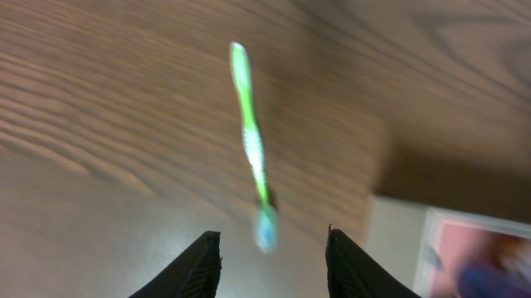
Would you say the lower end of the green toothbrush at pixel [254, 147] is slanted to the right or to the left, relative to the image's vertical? Right.
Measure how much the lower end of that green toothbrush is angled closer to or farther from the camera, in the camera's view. 2° closer.
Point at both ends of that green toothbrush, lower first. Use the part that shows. [273, 251] and [235, 41]
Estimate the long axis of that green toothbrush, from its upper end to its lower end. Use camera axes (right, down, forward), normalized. (0.18, 0.98, -0.02)
